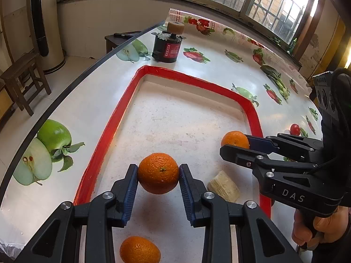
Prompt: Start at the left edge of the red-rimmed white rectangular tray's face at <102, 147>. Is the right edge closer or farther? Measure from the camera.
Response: farther

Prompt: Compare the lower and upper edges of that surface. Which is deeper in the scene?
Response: lower

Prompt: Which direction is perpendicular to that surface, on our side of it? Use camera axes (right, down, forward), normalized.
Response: (0.99, 0.11, -0.08)

